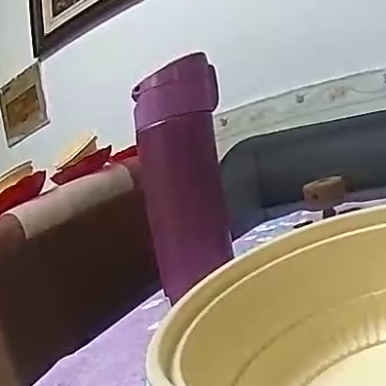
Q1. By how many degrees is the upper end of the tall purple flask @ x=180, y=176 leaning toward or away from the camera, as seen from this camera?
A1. away by 3 degrees

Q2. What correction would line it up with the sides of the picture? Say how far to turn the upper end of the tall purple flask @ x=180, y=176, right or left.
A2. turn it right by 7 degrees

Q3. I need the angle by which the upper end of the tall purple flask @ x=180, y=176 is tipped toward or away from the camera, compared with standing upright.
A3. away by 6 degrees

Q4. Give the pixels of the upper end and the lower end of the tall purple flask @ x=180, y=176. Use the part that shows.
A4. x=170, y=58 and x=200, y=294

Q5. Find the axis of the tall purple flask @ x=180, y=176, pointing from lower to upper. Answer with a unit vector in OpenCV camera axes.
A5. (-0.20, -0.98, 0.03)

